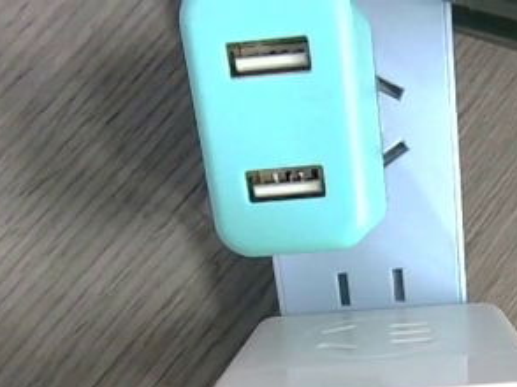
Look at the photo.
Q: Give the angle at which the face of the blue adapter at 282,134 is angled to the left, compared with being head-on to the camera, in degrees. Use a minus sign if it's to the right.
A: 7
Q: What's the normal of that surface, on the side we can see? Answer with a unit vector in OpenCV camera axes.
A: x=-0.16, y=0.12, z=-0.98
